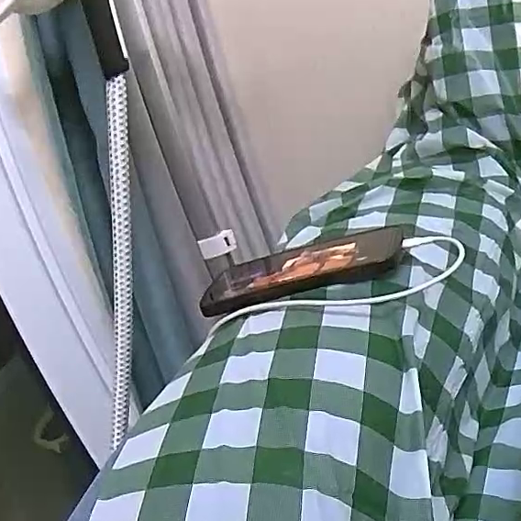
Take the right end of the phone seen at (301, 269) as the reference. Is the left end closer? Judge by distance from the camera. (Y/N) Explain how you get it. Ends: left (197, 299); right (406, 244)
Axis, right to left (right, down, forward): [-0.93, 0.23, 0.30]
Result: N
